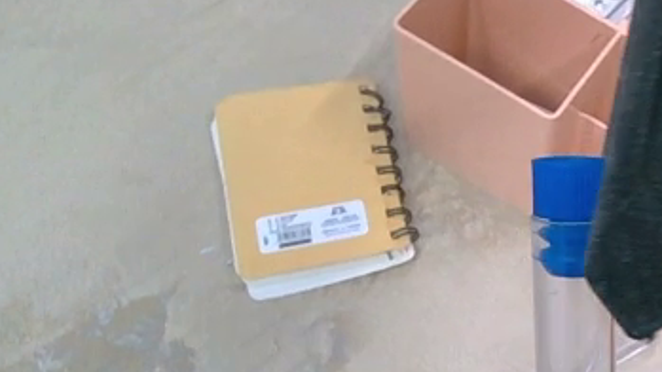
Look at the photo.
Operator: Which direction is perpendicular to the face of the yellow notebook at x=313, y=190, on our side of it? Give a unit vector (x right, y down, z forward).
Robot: [-0.17, -0.52, -0.84]
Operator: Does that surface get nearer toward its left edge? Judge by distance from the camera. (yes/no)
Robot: No.
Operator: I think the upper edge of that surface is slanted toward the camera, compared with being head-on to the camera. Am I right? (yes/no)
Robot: No.
